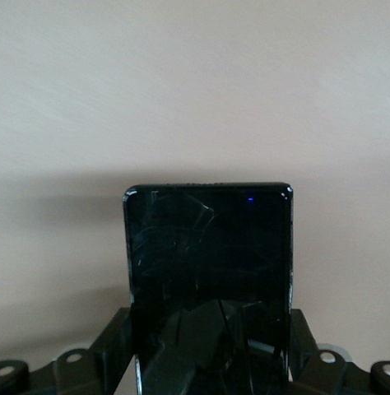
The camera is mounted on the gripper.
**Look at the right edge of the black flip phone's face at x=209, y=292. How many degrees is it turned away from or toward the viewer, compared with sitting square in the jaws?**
toward the viewer by 3 degrees

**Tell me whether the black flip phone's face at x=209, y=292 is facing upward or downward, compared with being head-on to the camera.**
downward

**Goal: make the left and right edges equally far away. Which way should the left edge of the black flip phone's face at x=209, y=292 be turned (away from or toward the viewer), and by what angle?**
turn it toward the viewer by 7 degrees

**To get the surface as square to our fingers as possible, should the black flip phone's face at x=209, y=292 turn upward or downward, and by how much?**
turn it upward by 1 degree

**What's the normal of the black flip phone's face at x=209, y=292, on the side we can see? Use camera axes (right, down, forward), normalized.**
[-0.16, 0.10, -0.98]

